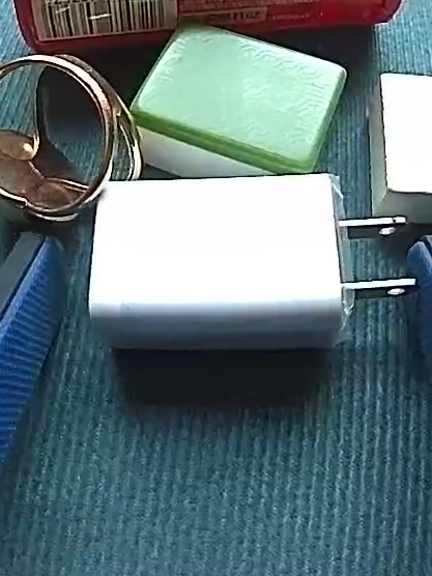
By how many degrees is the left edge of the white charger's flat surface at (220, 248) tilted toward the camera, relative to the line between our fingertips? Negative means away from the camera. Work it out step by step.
Normal (right, down, forward): [-0.04, -0.33, -0.94]
Line between the fingertips: [1.00, 0.01, -0.01]
Result: -2

